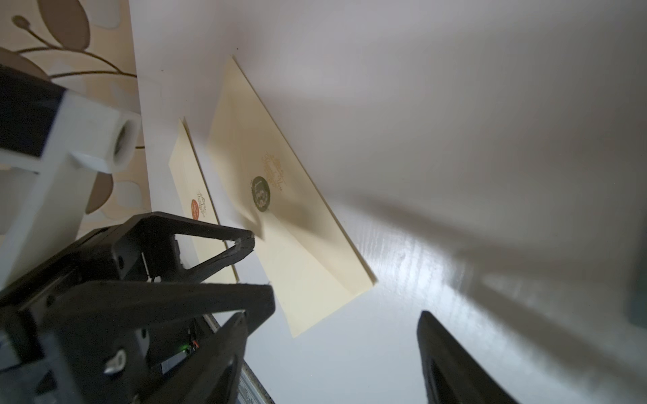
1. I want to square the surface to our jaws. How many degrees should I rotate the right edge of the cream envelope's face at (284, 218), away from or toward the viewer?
Turn it 40 degrees away from the viewer.
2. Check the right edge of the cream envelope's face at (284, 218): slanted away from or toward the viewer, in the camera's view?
Toward the viewer.
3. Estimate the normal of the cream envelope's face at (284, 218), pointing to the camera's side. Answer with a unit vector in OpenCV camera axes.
[-0.67, 0.17, -0.73]
